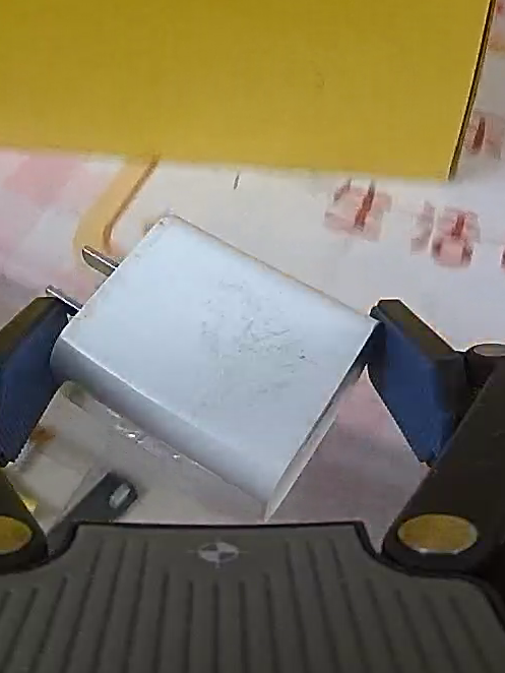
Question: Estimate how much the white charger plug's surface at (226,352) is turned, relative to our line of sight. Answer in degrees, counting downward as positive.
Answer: -28

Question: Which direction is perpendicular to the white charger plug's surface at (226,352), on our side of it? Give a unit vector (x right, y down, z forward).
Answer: [0.03, -0.49, -0.87]

